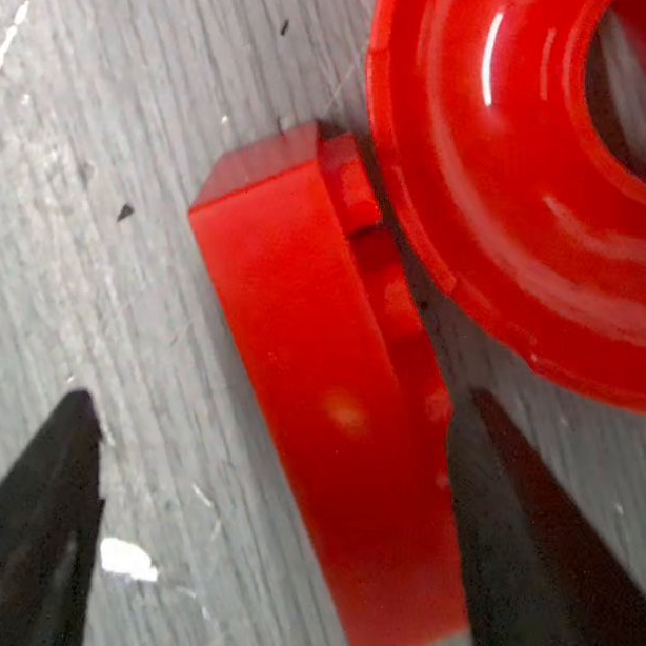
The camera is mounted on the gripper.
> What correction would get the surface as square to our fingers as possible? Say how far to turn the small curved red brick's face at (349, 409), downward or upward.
turn it down by 24°
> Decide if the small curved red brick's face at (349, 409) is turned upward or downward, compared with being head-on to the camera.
down
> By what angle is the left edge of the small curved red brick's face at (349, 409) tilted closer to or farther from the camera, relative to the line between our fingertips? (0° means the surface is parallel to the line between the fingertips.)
farther by 4°
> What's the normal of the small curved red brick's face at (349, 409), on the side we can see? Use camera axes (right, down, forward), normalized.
[0.00, 0.41, -0.91]
